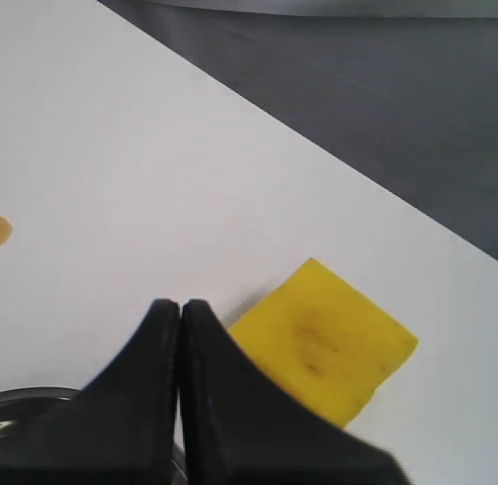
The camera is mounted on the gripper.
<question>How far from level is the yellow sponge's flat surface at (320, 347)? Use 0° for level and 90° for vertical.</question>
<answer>1°.</answer>
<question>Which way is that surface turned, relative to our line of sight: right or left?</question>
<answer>Right.</answer>
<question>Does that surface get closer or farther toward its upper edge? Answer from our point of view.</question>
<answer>Farther.</answer>
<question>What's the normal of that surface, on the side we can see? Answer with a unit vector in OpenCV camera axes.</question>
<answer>[0.28, -0.65, -0.71]</answer>
